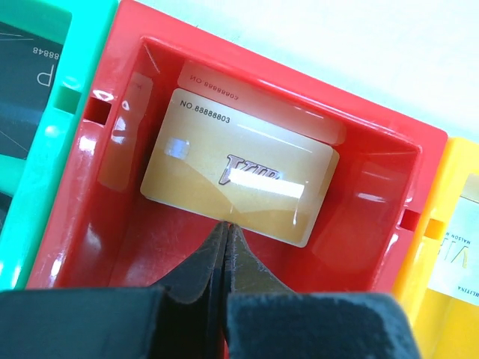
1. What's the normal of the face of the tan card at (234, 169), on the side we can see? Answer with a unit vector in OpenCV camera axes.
[0.11, 0.12, -0.99]
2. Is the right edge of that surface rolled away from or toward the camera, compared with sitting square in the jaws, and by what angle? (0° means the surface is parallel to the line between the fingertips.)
away by 7 degrees
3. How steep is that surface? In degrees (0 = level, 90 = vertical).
3 degrees
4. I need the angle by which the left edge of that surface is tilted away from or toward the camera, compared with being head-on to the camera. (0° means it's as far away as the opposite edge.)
toward by 6 degrees
